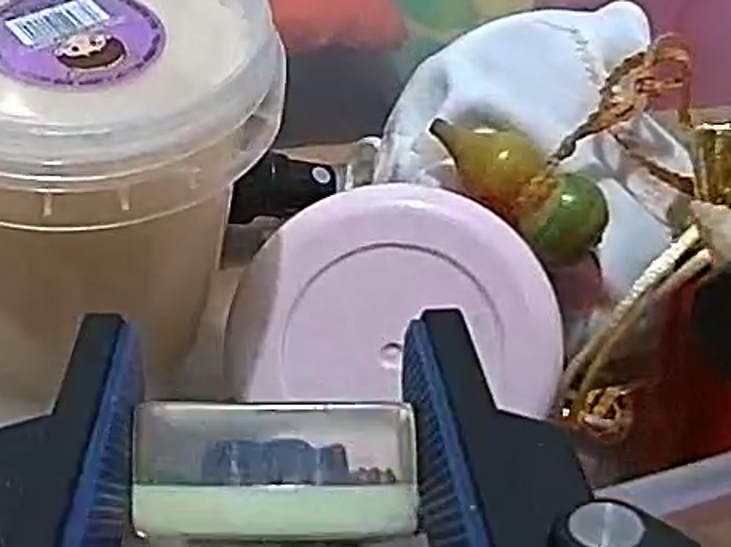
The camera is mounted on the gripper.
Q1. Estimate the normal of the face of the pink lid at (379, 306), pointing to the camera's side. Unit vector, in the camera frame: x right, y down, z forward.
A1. x=-0.04, y=-0.03, z=-1.00

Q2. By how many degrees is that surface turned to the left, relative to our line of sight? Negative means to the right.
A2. 1

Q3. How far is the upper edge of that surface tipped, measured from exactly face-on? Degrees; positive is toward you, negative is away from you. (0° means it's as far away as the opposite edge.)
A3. 0

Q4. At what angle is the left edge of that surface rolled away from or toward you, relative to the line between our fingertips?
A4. Away by 8°.

